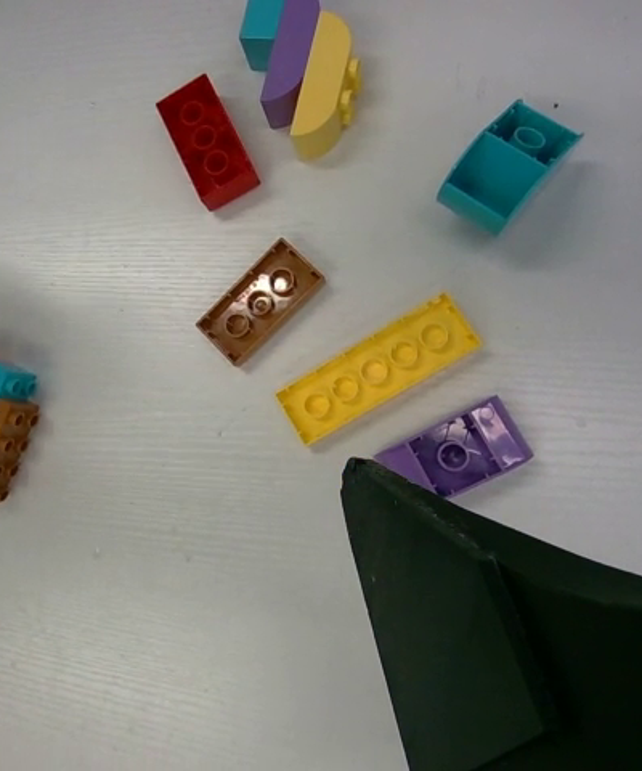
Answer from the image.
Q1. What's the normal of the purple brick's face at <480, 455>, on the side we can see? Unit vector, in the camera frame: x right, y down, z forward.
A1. [-0.14, -0.14, -0.98]

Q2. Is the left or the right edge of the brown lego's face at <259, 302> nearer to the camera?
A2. right

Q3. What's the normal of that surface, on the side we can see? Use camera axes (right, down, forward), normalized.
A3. [-0.12, -0.06, -0.99]

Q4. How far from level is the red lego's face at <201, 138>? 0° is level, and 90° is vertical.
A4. 5 deg

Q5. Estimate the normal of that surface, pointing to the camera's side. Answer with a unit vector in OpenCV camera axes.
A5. [-0.01, -0.06, -1.00]

